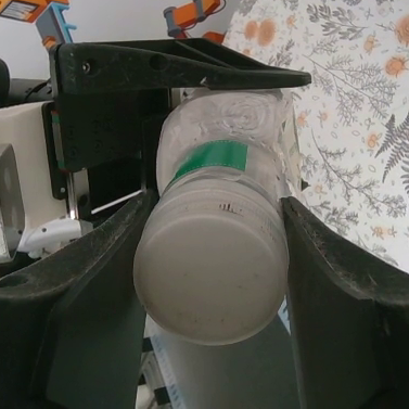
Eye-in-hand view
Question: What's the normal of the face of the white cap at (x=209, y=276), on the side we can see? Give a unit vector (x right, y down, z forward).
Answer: [-0.18, 0.33, -0.93]

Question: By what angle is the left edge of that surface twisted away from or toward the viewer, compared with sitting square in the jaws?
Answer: 8 degrees away.

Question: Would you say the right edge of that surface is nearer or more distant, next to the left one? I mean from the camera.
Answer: Nearer.

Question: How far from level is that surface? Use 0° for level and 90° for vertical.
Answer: 51 degrees.

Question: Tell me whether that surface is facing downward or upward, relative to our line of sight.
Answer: Down.

